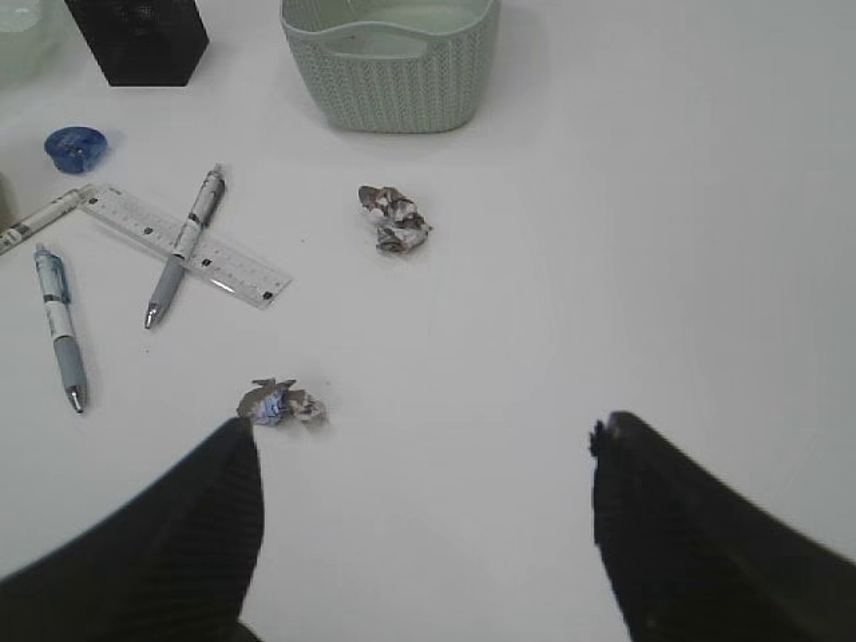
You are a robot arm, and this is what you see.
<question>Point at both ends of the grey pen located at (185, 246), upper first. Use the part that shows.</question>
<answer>(222, 166) and (147, 328)</answer>
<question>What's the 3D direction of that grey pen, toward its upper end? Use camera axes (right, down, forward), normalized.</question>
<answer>[0.13, -0.82, 0.56]</answer>
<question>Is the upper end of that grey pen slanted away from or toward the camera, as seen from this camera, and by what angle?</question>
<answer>Away from the camera by 35°.</answer>
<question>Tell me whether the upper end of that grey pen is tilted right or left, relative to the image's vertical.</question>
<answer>Right.</answer>
